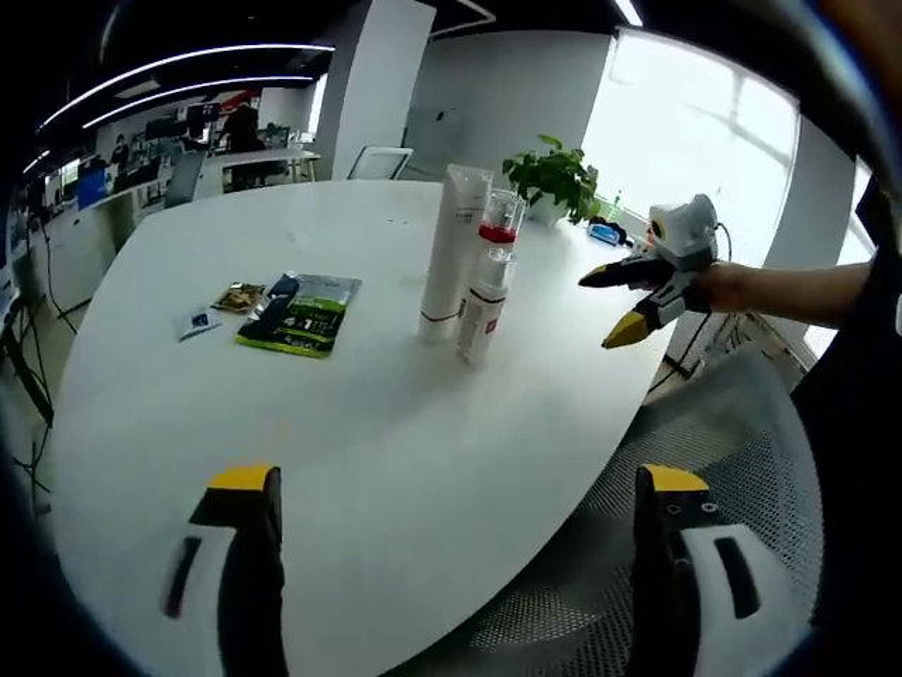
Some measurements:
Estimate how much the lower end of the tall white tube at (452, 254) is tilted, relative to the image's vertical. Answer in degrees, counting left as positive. 12
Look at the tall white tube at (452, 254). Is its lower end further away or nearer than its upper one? further away
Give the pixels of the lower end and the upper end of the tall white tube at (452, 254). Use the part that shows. (434, 342) and (470, 167)
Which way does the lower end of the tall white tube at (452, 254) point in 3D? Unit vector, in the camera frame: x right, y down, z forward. x=-0.18, y=0.79, z=0.58
